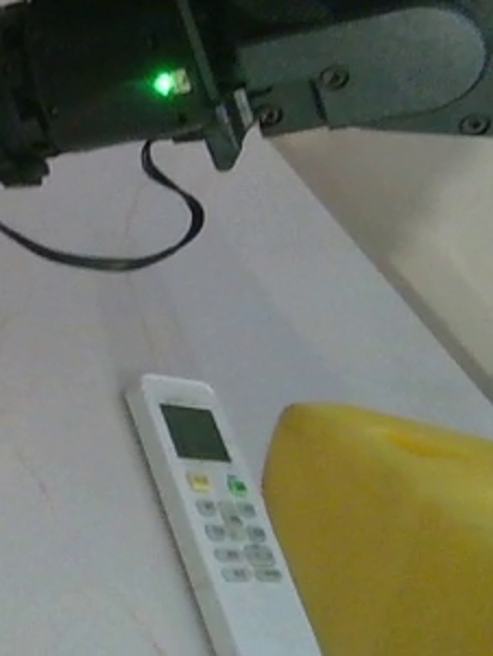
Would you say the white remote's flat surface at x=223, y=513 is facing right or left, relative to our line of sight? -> right
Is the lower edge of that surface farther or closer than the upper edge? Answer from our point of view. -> closer
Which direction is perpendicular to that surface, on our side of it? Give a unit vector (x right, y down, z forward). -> [0.71, -0.49, -0.51]
